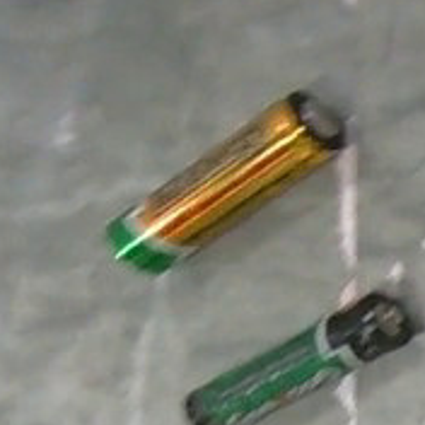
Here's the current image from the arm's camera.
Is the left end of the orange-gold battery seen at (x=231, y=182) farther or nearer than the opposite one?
Farther

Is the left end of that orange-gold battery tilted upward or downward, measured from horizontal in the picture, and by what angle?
35° down

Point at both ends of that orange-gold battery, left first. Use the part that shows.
(x=121, y=261) and (x=336, y=107)

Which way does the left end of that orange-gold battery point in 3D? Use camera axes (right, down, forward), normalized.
(-0.64, 0.54, 0.54)

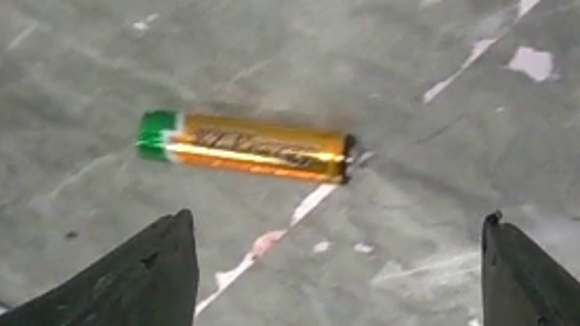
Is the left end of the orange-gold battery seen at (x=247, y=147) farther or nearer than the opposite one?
Farther

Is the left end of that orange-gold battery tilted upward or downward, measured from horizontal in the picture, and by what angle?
7° up

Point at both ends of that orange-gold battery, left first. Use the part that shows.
(x=140, y=133) and (x=352, y=160)

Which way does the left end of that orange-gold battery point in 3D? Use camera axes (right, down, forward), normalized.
(-0.96, -0.13, 0.25)

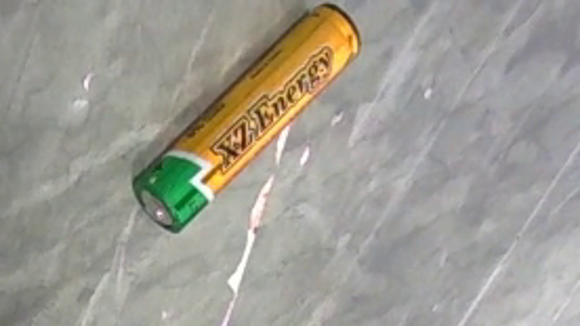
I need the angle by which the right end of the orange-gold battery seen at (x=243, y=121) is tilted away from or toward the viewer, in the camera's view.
26° away

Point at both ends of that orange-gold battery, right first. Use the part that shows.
(x=351, y=20) and (x=146, y=212)

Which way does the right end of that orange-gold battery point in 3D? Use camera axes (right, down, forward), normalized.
(0.67, -0.60, 0.44)

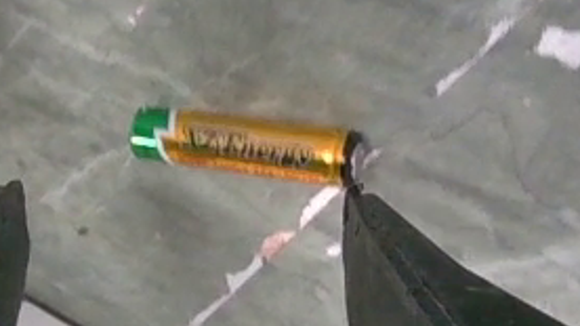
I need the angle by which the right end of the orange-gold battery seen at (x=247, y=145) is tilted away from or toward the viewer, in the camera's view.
22° toward

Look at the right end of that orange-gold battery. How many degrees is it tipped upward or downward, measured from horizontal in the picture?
7° down

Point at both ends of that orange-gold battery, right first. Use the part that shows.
(x=363, y=160) and (x=131, y=131)

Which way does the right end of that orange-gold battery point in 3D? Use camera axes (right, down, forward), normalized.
(0.94, 0.12, -0.32)

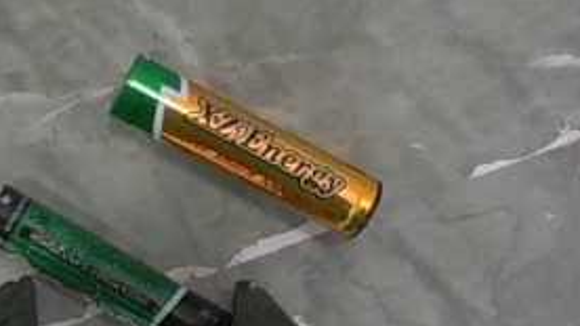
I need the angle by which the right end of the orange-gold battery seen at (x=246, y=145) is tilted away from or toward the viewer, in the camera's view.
8° away

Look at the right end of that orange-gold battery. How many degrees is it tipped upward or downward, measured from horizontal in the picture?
27° down

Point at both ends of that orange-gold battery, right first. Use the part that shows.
(x=373, y=212) and (x=120, y=81)

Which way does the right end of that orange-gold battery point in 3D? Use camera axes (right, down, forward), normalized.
(0.87, 0.46, 0.18)

